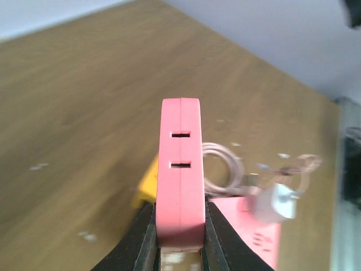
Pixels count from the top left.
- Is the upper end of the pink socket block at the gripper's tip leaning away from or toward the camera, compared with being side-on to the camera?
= Away
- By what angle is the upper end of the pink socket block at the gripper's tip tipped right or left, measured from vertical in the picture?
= 1° right
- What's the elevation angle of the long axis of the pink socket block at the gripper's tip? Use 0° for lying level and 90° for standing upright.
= 9°
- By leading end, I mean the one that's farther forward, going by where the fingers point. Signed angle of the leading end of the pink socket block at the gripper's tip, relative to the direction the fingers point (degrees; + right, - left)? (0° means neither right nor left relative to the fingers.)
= 1
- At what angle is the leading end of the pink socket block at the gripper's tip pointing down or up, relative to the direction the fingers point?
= 37° up
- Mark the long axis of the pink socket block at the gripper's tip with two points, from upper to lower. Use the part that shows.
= 180,98 and 178,251
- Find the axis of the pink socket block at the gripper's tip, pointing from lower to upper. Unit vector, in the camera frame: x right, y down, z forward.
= (0.01, -0.88, 0.47)
